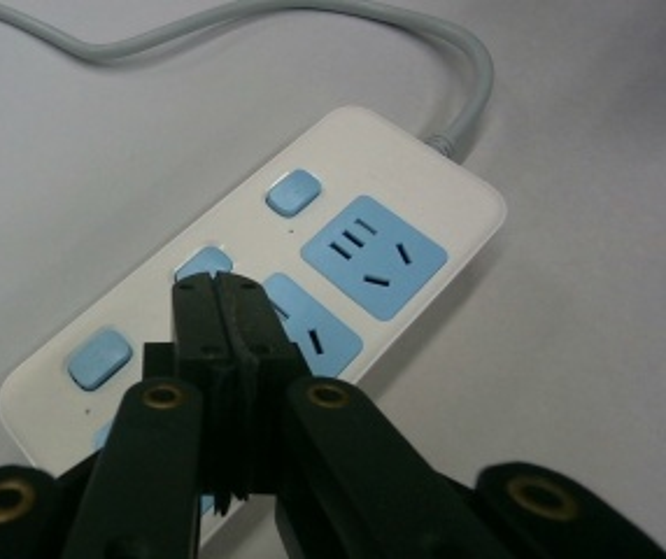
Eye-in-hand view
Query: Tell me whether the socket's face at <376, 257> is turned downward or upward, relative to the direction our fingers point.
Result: Upward
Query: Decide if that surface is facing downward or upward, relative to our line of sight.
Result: Upward
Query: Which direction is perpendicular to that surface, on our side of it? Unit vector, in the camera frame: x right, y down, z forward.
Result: [0.20, -0.45, -0.87]
